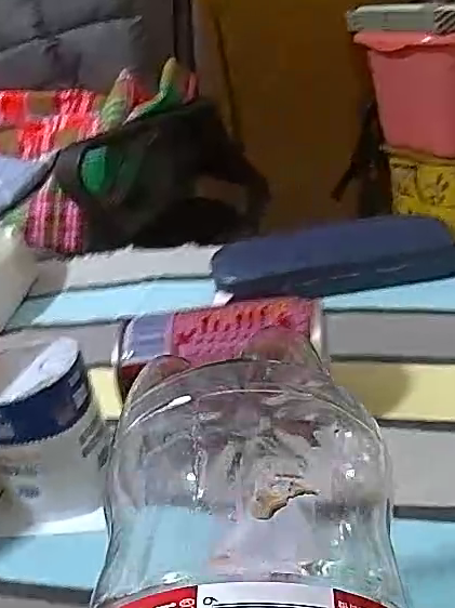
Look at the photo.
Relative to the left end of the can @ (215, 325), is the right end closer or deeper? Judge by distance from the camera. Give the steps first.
Ends: right (322, 306); left (109, 348)
Axis, left to right (right, down, forward): x=0.97, y=-0.20, z=-0.13
Result: Closer

